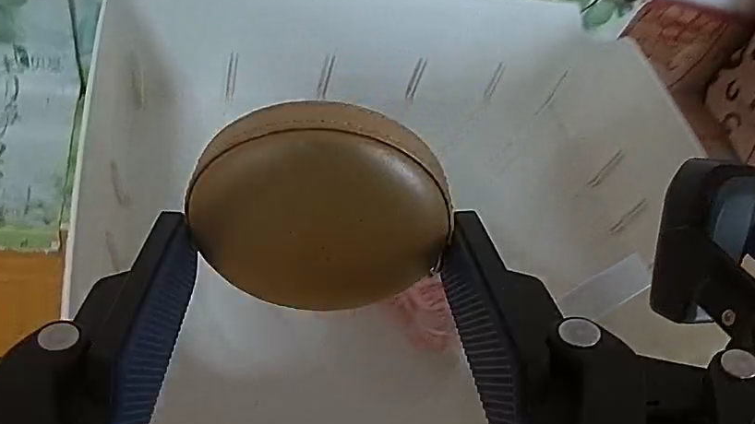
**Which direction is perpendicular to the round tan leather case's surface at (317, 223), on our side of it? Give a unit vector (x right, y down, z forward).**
[0.09, 0.58, -0.81]

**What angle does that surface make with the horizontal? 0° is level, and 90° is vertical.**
68°

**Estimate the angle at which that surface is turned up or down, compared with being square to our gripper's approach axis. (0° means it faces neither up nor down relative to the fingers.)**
down by 7°

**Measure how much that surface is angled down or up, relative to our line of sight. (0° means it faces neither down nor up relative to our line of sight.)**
down by 37°

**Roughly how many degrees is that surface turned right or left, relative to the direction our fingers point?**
left by 1°

